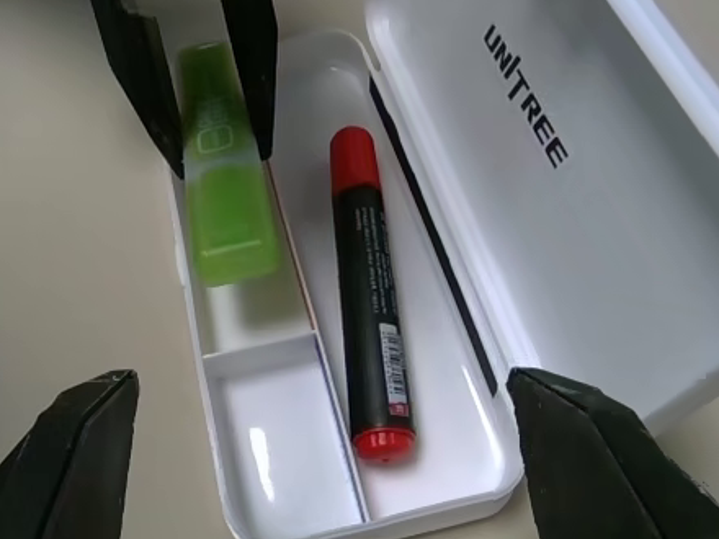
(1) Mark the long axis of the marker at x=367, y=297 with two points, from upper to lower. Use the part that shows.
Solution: x=348, y=127 and x=385, y=461
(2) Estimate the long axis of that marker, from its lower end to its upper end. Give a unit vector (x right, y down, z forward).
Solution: x=-0.09, y=-0.83, z=0.56
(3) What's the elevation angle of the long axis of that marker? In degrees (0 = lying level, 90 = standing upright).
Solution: 0 degrees
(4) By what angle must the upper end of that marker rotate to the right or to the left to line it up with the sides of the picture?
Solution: Turn it 6 degrees right
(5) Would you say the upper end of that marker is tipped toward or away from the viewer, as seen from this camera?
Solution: Away
